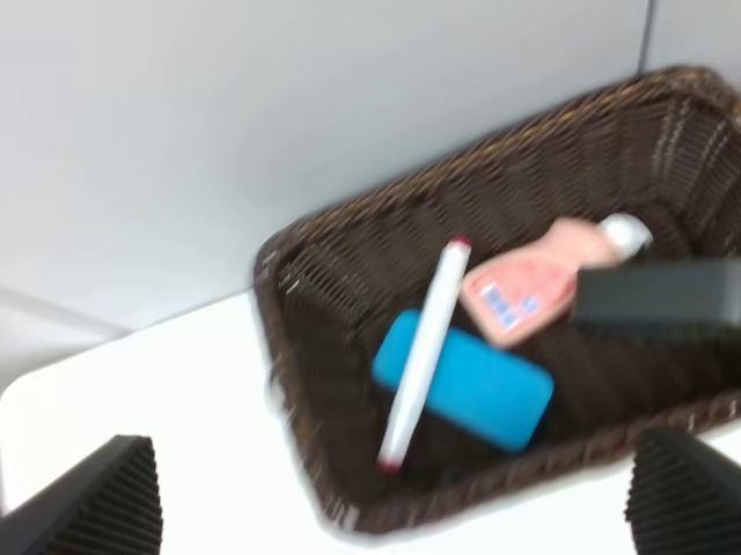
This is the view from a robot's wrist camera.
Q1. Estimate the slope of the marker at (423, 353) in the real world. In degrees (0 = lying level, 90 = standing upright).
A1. 6 degrees

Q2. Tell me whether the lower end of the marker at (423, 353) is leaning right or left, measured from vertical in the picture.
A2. left

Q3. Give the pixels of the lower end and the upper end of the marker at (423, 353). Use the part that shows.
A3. (387, 469) and (459, 240)

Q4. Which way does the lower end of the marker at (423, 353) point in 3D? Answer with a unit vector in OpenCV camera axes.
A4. x=-0.30, y=0.95, z=-0.03

